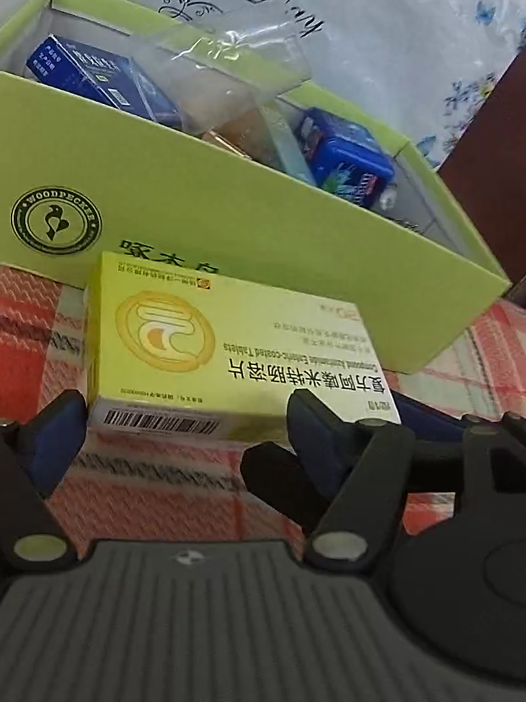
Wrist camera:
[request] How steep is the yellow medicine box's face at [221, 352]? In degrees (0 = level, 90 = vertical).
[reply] 4°.
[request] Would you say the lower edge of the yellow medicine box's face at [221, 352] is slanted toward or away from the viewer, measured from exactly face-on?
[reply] Toward.
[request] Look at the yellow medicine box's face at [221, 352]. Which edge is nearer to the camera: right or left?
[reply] Left.
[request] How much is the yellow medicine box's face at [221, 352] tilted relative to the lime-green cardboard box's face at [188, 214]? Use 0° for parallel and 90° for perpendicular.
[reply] 89°.
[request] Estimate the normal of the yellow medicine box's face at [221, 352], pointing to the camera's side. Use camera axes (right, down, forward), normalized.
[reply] (0.46, -0.57, -0.68)
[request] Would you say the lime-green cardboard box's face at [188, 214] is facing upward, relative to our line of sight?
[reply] Nope.
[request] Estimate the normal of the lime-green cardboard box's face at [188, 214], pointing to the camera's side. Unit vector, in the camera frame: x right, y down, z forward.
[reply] (0.14, 0.80, -0.59)
